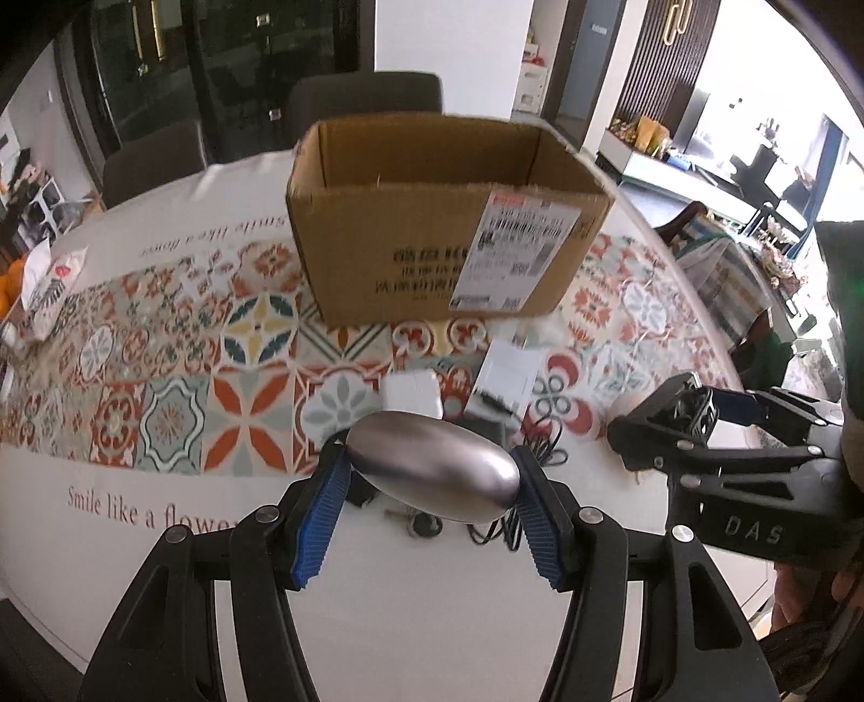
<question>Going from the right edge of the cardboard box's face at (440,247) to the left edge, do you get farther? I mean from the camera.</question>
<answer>No.</answer>
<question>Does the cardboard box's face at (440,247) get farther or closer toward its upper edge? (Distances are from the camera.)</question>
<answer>Closer.</answer>
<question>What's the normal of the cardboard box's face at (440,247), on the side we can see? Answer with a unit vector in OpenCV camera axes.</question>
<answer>(0.09, 0.87, -0.48)</answer>
